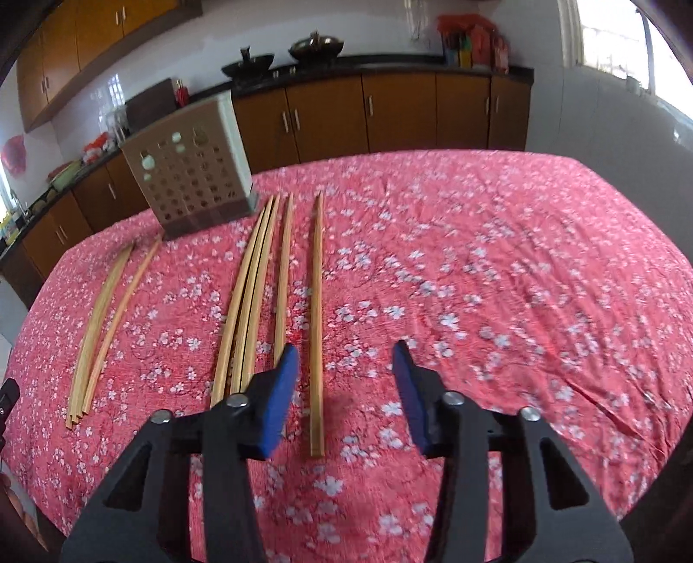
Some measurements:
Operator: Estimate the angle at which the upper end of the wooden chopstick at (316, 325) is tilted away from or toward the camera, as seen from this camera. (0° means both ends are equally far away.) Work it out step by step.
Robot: Ends: upper (319, 192); lower (317, 456)
Axis, lower to upper (right, down, forward): [-0.06, -0.71, 0.70]
Result: Away by 47 deg
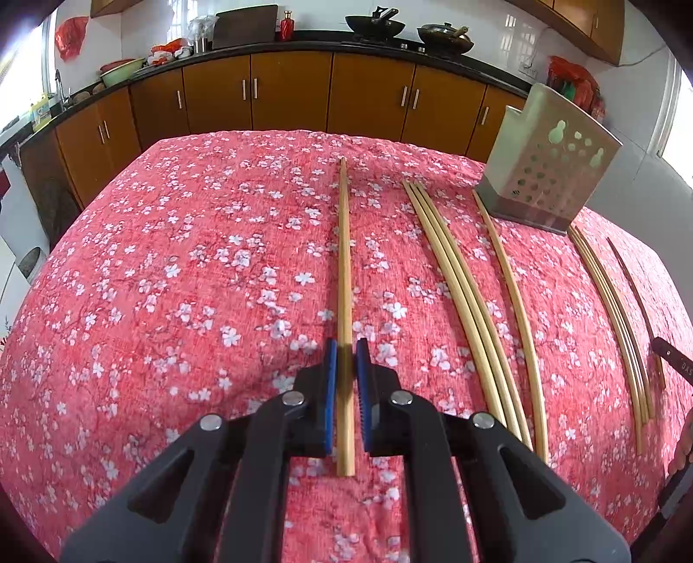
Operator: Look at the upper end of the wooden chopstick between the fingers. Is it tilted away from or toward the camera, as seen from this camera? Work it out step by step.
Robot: Ends: upper (343, 157); lower (346, 476)
Axis, lower to upper (right, down, forward): [-0.01, -0.78, 0.63]
Result: Away
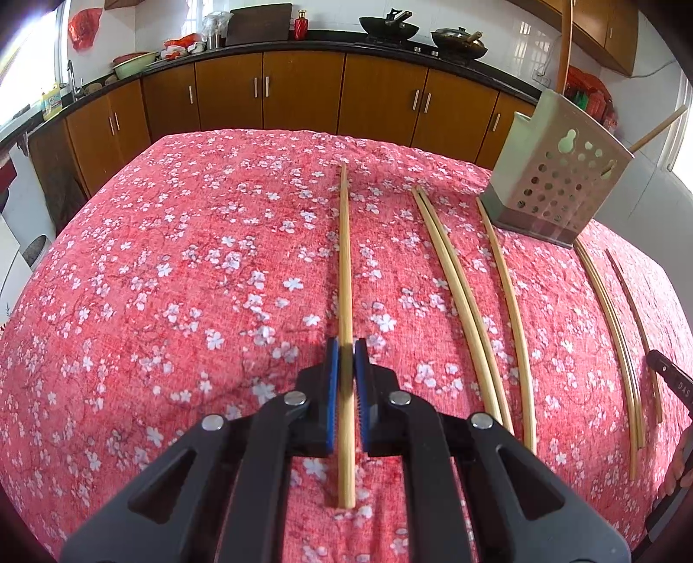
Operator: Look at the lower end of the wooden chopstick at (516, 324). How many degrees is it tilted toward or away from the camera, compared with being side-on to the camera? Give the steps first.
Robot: Ends: lower (530, 455); upper (477, 198)
Axis, upper to lower (right, down, forward): [-0.17, 0.75, -0.64]
Result: Toward by 38 deg
